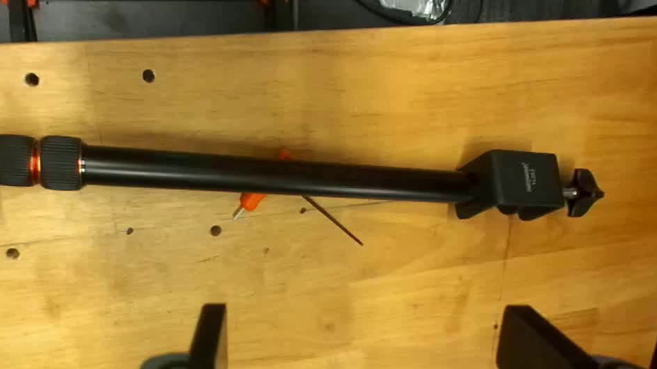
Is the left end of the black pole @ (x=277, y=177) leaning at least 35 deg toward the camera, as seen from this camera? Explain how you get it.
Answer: Ends: left (x=80, y=164); right (x=474, y=190)
Axis, right to left (right, down, forward): x=-0.92, y=-0.06, z=-0.38
Result: Nope.
